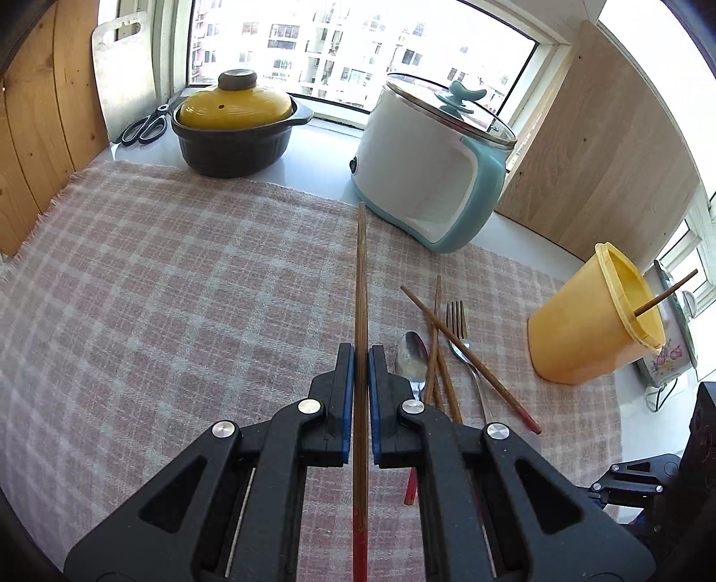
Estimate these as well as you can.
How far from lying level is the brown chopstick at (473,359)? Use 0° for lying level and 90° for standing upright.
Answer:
0°
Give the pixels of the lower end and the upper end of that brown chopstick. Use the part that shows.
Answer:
(540,433) and (401,285)
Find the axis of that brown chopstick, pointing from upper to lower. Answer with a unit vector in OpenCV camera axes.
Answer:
(0.67, 0.70, -0.24)
